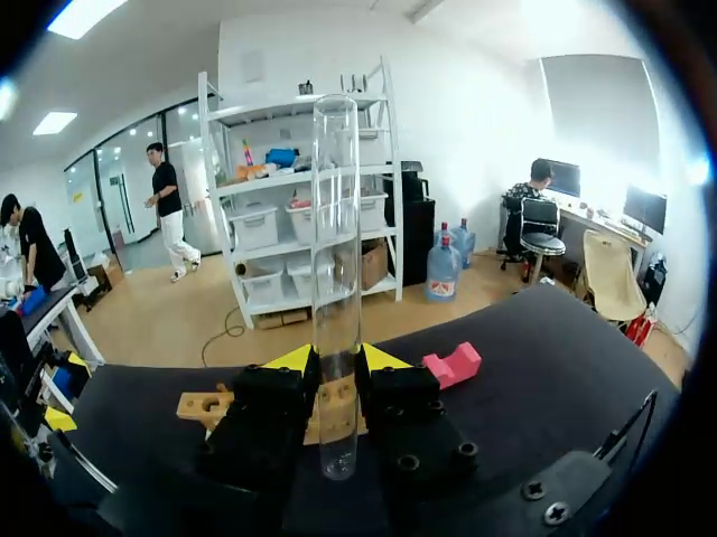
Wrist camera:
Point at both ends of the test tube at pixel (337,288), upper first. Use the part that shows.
(334,95) and (342,479)
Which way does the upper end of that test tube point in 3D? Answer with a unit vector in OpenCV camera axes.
(-0.02, -1.00, 0.02)
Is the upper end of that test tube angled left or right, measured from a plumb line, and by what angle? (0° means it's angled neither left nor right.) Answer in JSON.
{"direction": "right", "degrees": 5}
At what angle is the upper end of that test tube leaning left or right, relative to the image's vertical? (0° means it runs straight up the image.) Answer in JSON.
{"direction": "left", "degrees": 1}
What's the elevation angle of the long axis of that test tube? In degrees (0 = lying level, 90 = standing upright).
63 deg.
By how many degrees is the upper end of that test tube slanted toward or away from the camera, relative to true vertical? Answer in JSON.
{"direction": "away", "degrees": 27}
